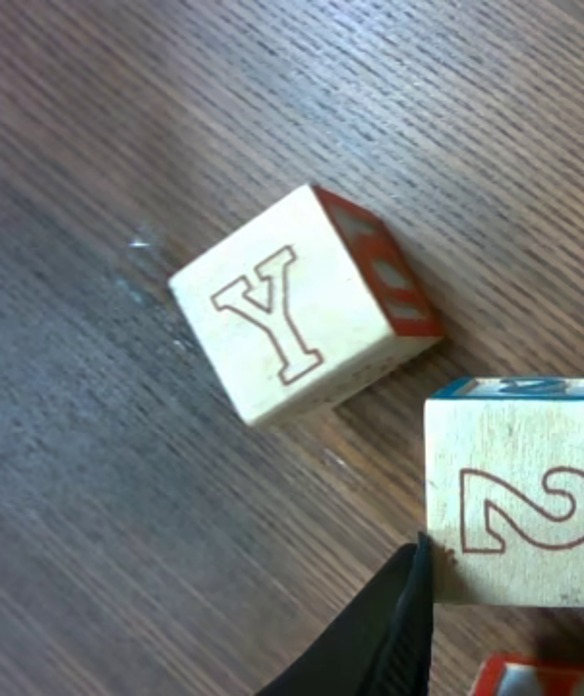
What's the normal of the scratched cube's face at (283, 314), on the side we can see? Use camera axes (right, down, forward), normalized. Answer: x=-0.49, y=0.01, z=-0.87
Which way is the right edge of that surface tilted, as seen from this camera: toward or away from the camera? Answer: toward the camera
